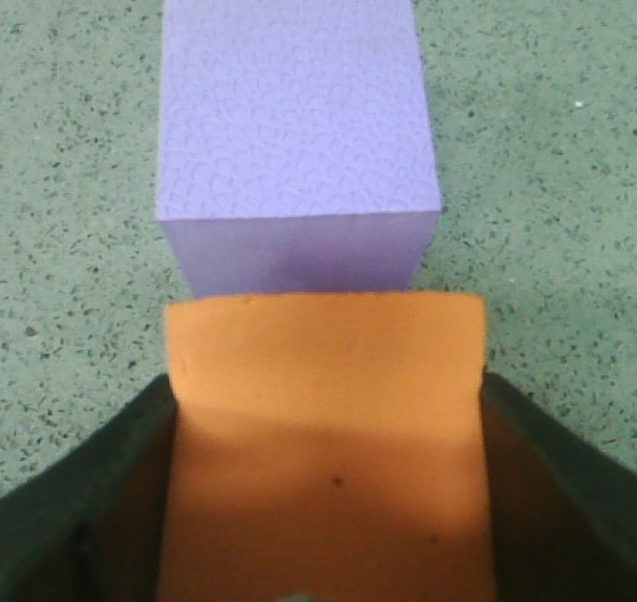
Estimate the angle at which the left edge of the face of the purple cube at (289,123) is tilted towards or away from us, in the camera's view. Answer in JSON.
{"direction": "away", "degrees": 3}
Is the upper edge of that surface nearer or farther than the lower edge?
Farther
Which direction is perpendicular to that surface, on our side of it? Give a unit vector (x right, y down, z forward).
(0.00, -0.35, -0.94)
